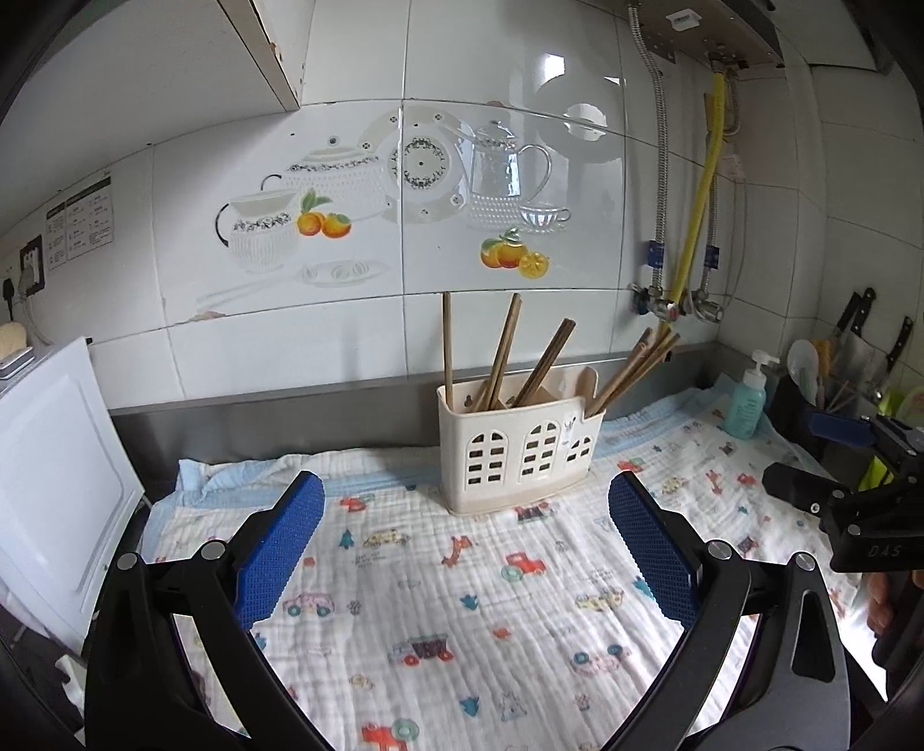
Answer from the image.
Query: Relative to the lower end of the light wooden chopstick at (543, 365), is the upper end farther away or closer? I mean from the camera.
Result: Closer.
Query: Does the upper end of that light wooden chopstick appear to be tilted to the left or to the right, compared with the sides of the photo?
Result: To the right.
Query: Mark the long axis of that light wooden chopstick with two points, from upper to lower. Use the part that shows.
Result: (571, 319) and (515, 410)
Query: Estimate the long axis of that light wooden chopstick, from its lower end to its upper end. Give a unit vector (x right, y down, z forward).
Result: x=0.44, y=-0.81, z=-0.40
